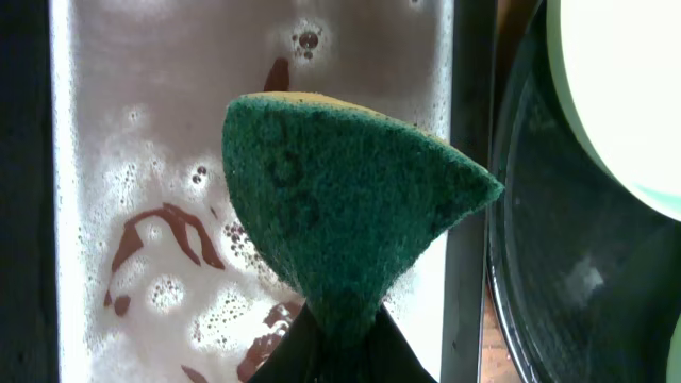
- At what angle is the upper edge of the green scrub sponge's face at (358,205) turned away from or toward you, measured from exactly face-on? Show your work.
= Normal (right, down, forward): [0.02, 0.09, -1.00]
Result: 8° toward me
